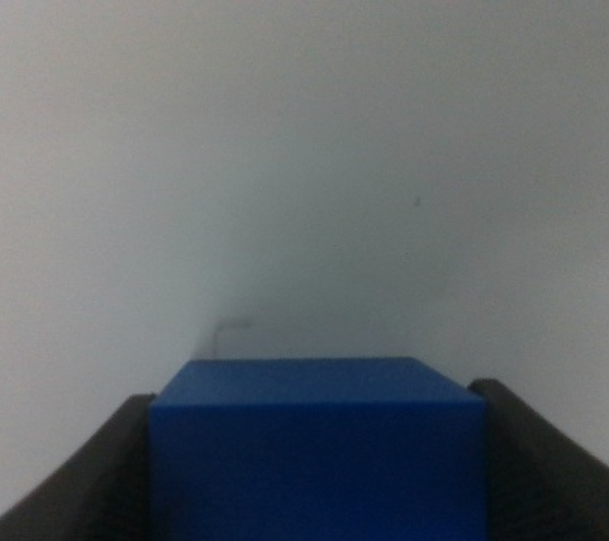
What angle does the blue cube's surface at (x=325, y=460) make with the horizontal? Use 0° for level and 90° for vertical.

4 degrees

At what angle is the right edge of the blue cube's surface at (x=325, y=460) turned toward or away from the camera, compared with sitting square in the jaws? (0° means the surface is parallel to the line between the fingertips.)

away from the camera by 4 degrees

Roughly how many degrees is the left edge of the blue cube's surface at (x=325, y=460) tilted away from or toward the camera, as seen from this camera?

toward the camera by 6 degrees

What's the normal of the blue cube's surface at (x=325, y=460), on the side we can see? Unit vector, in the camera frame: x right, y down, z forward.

[0.08, 0.03, -1.00]

